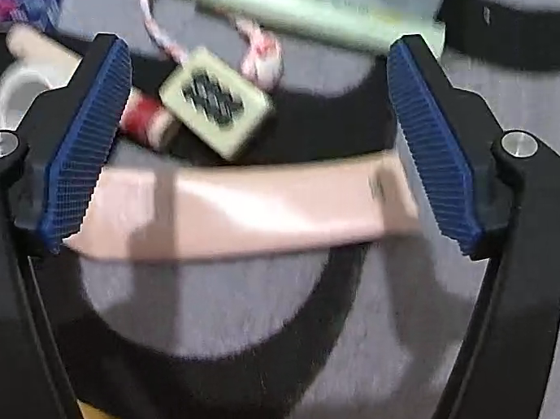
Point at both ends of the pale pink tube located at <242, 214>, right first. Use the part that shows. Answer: <415, 195> and <68, 210>
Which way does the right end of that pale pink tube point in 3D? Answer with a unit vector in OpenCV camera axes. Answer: x=1.00, y=-0.07, z=0.02
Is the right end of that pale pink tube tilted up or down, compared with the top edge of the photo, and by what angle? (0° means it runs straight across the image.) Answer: 3 degrees up
